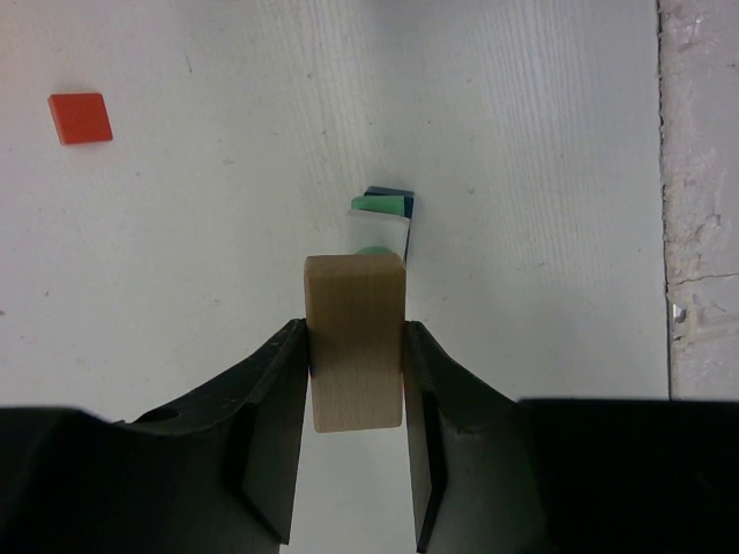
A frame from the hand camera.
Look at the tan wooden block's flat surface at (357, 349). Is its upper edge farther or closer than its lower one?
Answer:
closer
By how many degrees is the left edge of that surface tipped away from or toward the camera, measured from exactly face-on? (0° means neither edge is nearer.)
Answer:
3 deg toward the camera
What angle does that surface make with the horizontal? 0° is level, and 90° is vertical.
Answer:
12 deg
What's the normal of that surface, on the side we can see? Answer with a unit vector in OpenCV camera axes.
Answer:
x=0.07, y=0.39, z=-0.92
